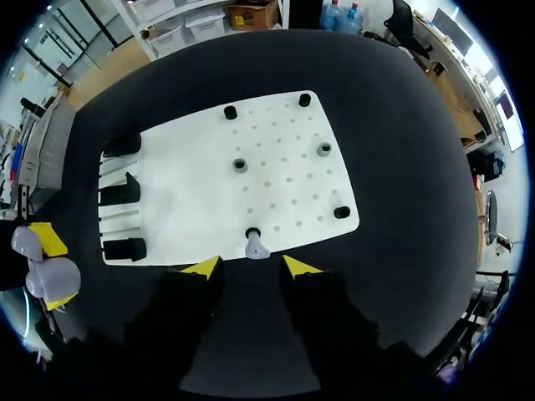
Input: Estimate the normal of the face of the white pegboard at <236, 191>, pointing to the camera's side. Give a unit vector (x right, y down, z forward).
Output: (0.01, -0.13, -0.99)
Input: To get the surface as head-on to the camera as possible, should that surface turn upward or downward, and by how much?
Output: Turn it downward by 11 degrees
